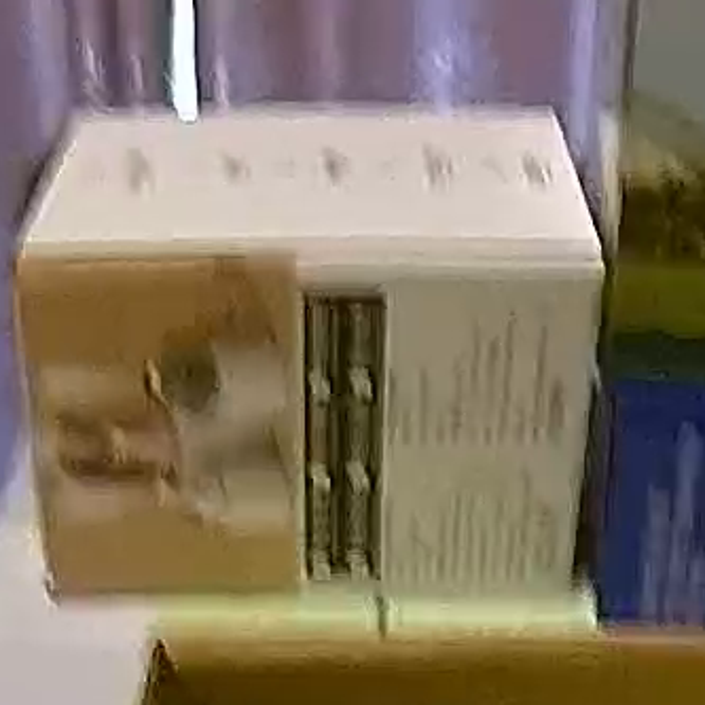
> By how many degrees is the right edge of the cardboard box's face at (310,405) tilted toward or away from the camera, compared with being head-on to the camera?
Toward the camera by 1 degree.
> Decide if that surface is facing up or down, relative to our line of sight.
Down.
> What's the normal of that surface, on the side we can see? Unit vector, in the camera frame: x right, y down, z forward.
[0.01, 0.44, -0.90]
